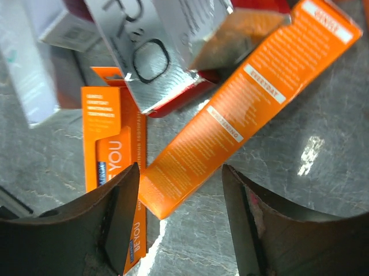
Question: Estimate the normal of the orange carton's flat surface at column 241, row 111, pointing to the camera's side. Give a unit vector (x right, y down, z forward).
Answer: [-0.38, 0.17, -0.91]

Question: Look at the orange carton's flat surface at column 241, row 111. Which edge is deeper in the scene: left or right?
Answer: The left edge.

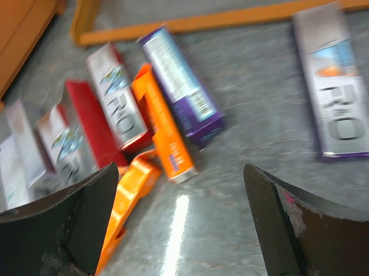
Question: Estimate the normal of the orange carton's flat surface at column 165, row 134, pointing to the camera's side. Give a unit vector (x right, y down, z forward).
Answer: [-0.34, -0.24, -0.91]

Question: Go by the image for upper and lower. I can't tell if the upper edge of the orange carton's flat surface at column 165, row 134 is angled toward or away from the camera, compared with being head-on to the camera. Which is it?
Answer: Away from the camera.

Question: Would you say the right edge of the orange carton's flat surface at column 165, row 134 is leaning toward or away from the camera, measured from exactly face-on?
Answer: Toward the camera.

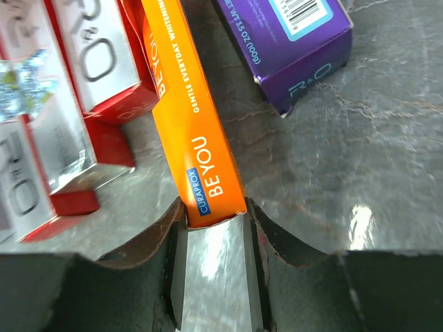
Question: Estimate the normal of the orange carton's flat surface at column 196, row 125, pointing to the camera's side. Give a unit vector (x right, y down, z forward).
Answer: [-0.12, -0.04, -0.99]

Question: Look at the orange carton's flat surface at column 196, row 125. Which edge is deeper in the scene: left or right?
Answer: The left edge.

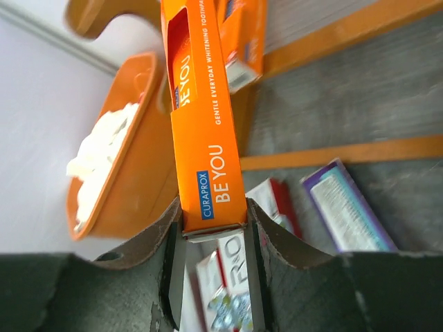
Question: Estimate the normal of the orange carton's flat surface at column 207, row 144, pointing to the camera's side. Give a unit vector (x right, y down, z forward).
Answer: [0.01, -0.29, -0.96]

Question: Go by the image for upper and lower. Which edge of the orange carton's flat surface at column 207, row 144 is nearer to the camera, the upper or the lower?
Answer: The lower edge.

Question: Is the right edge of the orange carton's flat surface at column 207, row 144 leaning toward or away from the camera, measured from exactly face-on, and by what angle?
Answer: Toward the camera by 3 degrees.

